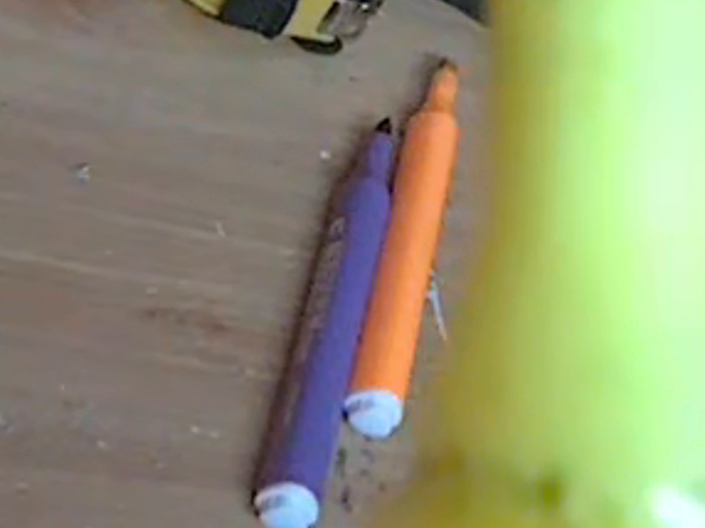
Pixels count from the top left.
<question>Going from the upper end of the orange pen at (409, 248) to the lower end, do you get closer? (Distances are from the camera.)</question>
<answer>yes</answer>
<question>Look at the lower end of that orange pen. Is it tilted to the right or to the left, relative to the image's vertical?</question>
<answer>to the left</answer>
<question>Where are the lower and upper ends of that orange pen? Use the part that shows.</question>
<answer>(371, 437) and (446, 62)</answer>
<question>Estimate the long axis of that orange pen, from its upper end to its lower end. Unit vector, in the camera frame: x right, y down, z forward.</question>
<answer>(-0.19, 0.78, -0.60)</answer>
